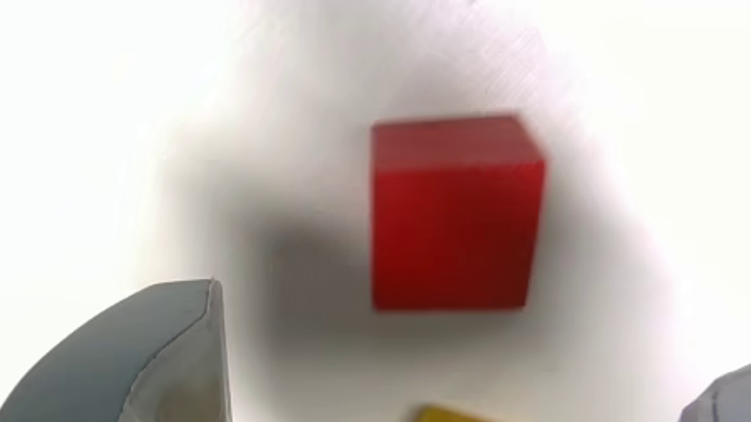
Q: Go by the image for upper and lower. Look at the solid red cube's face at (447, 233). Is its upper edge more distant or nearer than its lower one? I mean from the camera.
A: Nearer.
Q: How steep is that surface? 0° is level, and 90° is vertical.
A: 1°.
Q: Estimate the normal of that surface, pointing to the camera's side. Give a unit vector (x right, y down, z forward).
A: x=0.04, y=0.36, z=-0.93
